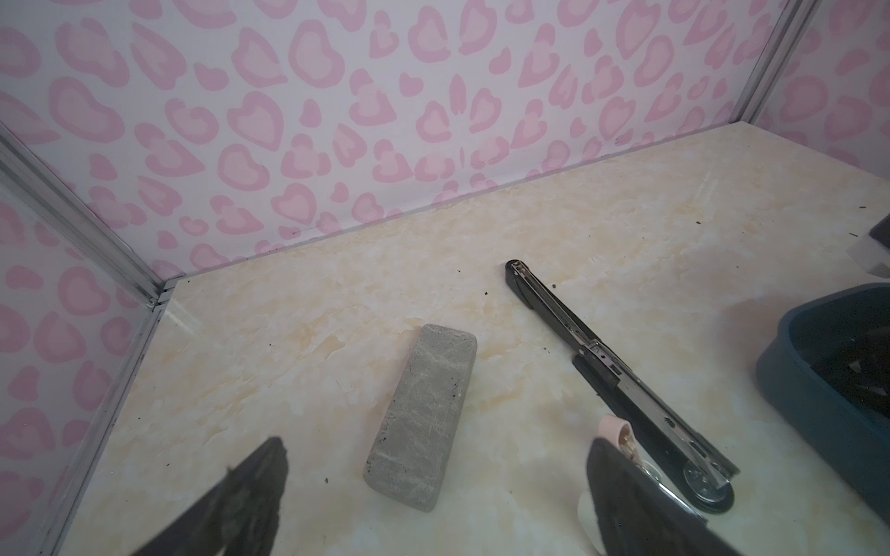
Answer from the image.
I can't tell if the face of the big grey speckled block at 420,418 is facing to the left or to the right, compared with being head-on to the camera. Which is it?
left

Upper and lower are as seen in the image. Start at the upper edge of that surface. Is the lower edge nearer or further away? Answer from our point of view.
nearer

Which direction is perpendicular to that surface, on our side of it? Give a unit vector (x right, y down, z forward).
[-0.09, -0.68, -0.73]

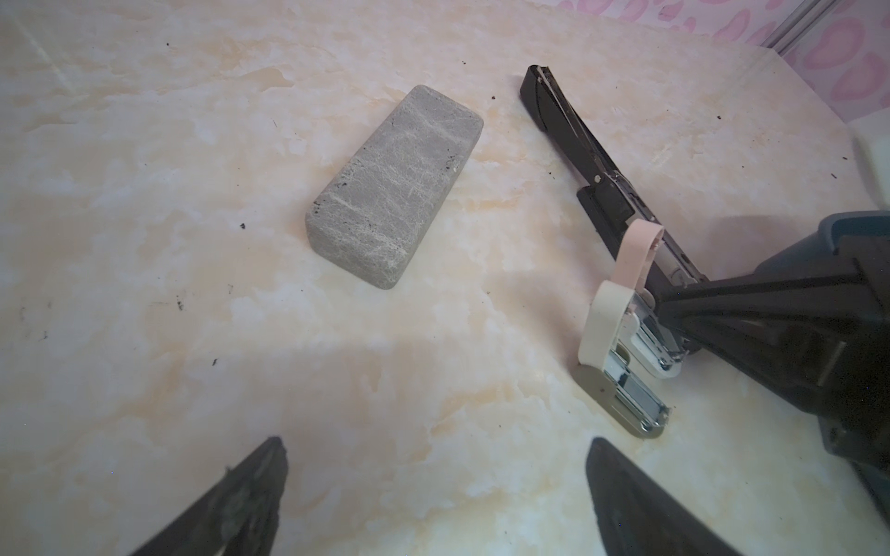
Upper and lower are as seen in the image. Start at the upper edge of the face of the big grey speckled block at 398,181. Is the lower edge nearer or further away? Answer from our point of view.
nearer

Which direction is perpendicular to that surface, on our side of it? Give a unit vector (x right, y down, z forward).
[0.25, -0.44, -0.86]

